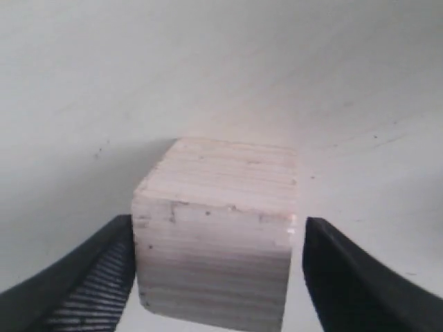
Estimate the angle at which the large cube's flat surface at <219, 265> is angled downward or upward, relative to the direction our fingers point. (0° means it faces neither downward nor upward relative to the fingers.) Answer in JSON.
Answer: {"direction": "down", "degrees": 3}
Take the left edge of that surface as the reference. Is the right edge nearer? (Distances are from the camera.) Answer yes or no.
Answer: yes
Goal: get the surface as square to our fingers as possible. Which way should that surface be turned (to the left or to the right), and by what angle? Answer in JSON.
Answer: {"turn": "right", "degrees": 11}
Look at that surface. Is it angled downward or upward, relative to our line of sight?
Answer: down
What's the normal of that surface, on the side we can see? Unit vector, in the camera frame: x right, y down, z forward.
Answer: (-0.18, 0.44, -0.88)
